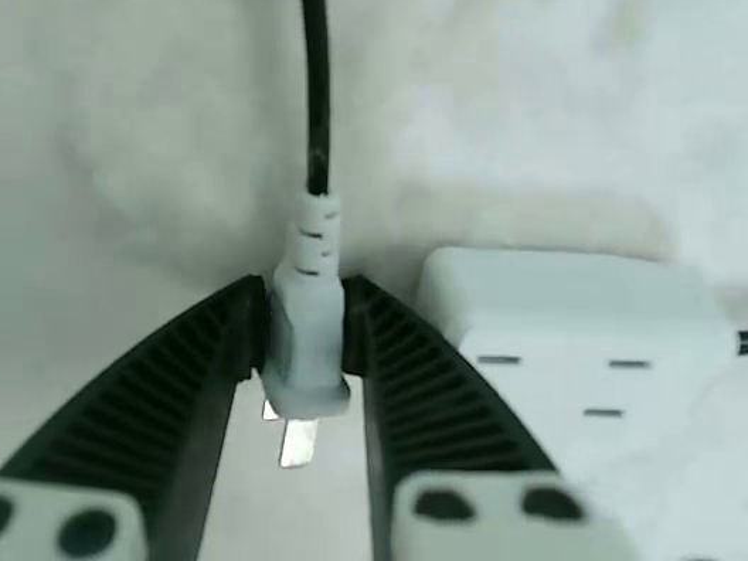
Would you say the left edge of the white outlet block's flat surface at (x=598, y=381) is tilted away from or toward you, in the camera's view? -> toward
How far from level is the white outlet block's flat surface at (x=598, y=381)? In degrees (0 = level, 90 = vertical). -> 1°
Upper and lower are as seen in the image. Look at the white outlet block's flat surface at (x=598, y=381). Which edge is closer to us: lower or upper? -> upper
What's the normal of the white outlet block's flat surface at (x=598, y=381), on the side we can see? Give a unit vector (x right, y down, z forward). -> [0.10, 0.62, -0.77]
